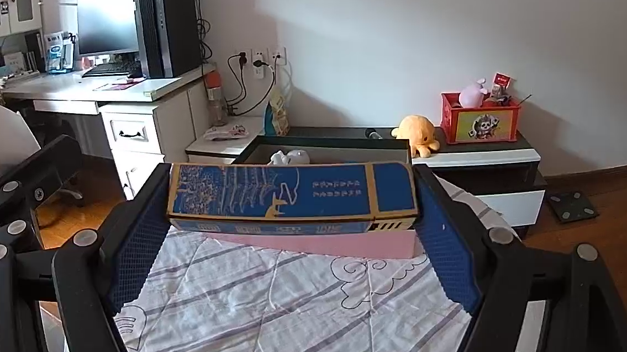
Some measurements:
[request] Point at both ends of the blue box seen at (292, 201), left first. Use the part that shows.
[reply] (168, 197) and (417, 194)
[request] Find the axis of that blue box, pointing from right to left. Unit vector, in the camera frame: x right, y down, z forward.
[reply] [-1.00, 0.02, -0.03]
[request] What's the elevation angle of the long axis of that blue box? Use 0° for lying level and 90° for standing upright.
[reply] 3 deg.
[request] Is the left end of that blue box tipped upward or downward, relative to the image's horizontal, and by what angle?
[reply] Down by 1 deg.
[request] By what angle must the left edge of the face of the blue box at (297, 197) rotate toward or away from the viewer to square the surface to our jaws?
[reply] Turn it toward the viewer by 2 deg.
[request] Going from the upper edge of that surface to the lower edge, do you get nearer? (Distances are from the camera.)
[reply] Yes.
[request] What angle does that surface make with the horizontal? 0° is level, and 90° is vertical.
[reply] 34 deg.
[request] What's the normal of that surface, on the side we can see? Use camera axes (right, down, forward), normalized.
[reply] [0.02, -0.46, -0.89]
